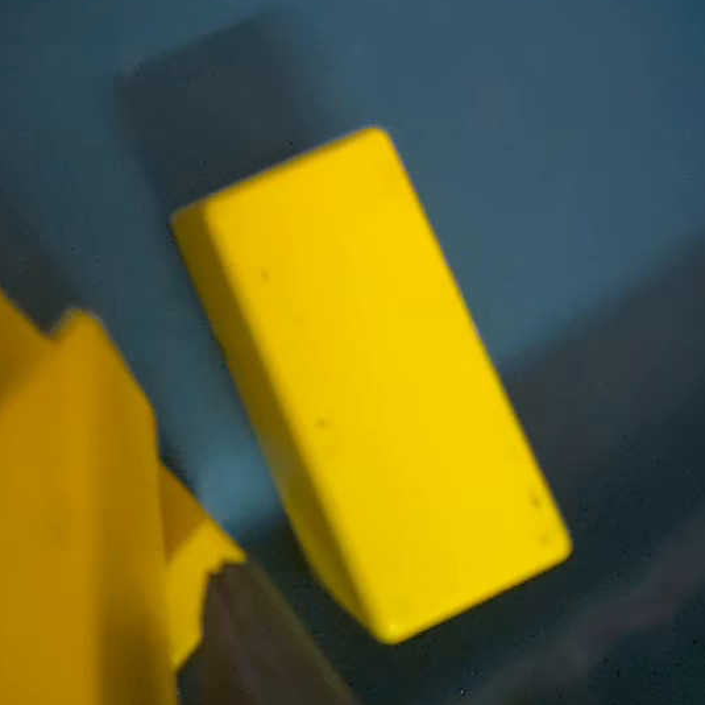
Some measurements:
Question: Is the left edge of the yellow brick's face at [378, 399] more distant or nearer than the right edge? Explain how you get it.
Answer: Normal (right, down, forward): [0.38, 0.07, -0.92]
Result: nearer

